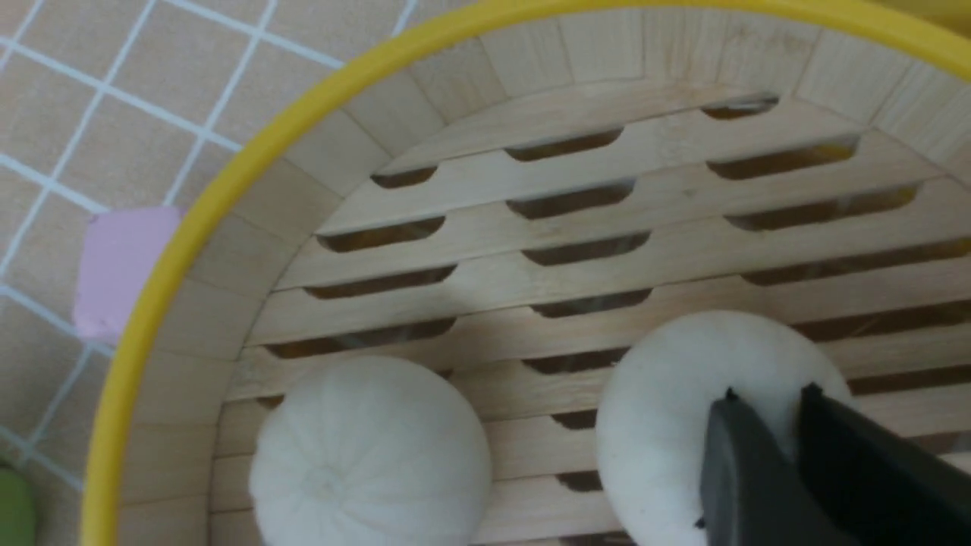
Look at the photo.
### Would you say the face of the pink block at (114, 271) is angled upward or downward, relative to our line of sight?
Up.

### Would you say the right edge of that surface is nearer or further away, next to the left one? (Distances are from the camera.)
Nearer.

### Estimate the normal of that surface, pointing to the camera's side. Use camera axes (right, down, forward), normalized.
x=-0.27, y=-0.30, z=-0.92

